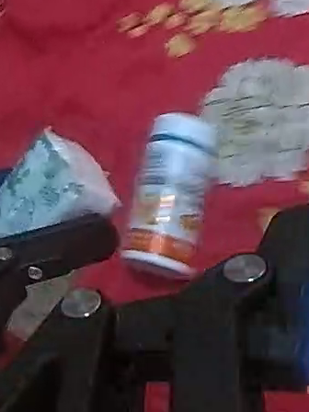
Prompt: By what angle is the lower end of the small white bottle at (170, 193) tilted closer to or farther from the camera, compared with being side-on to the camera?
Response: closer to the camera by 18 deg

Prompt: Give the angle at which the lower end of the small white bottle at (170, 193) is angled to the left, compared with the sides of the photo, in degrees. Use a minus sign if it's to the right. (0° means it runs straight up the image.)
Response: 10

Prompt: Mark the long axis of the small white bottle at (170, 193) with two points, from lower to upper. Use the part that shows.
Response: (158, 273) and (186, 113)

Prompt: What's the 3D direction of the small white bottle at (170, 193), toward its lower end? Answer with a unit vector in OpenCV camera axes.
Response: (-0.21, 0.94, -0.28)

